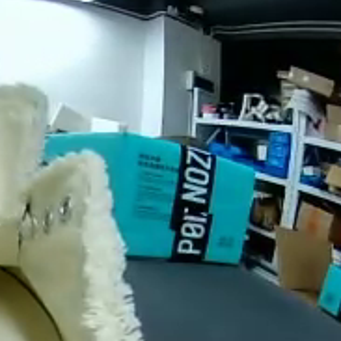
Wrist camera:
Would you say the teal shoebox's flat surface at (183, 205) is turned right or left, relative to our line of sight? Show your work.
Normal (right, down, forward): x=0.60, y=0.10, z=-0.80
Result: Right
